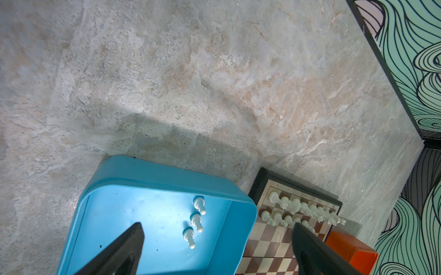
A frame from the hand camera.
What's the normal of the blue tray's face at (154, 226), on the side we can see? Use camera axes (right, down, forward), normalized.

x=0.43, y=0.21, z=-0.88

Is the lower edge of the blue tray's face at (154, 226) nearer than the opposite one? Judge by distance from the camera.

No.

